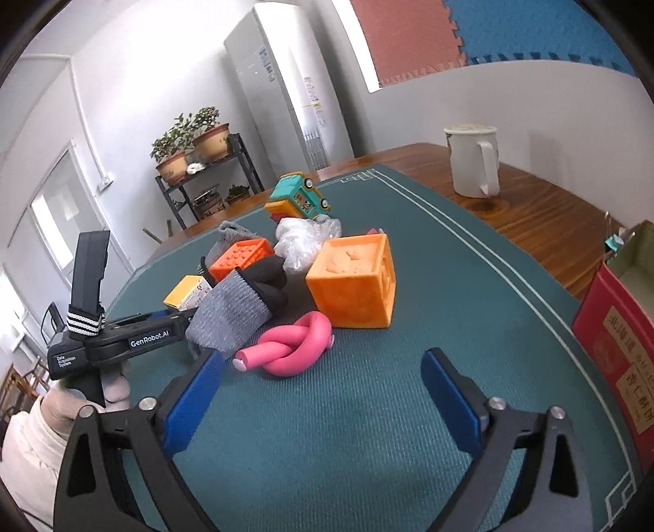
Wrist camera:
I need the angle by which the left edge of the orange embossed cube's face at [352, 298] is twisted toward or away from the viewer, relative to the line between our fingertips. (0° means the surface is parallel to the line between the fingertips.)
18 degrees away
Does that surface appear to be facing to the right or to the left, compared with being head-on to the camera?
left
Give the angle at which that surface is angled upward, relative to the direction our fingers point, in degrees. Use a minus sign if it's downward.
-25
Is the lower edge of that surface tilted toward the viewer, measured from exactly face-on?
no
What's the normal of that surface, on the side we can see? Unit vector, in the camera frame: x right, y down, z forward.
(-0.29, 0.56, -0.78)
